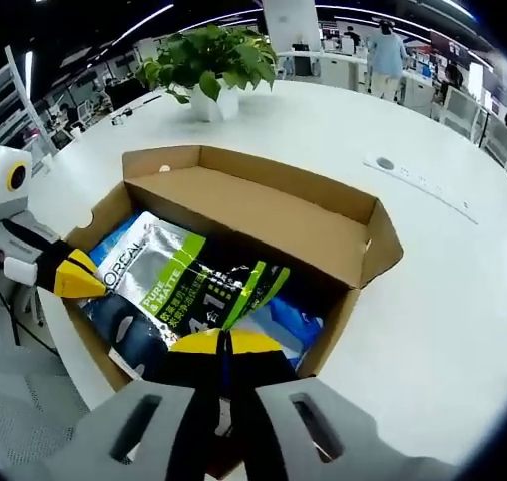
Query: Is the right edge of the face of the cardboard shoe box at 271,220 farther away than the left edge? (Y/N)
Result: Y
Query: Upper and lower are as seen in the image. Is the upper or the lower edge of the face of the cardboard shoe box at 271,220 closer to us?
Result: Lower
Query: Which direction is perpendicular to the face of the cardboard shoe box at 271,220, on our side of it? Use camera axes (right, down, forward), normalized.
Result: [0.19, -0.85, -0.48]
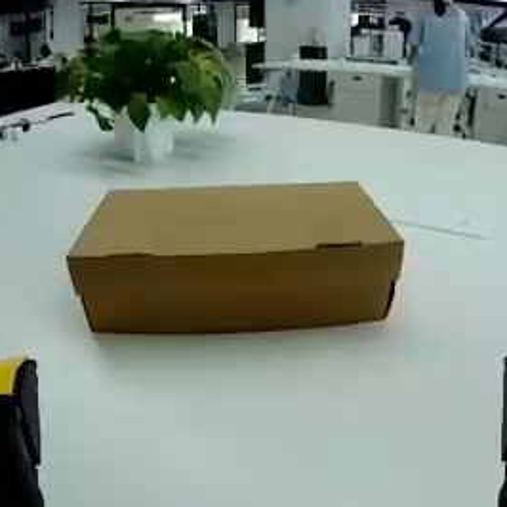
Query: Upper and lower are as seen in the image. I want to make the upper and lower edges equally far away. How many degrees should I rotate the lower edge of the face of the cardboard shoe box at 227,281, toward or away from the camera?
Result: Turn it toward the camera by 38°
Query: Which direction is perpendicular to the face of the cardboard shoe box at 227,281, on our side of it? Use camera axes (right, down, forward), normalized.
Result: [0.06, 0.55, -0.83]
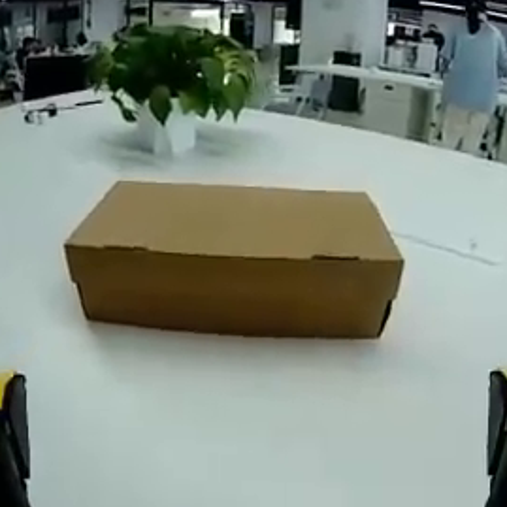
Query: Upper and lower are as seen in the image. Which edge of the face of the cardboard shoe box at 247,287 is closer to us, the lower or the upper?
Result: Upper
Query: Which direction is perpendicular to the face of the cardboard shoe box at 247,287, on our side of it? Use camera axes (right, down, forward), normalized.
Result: [-0.04, 0.56, -0.83]
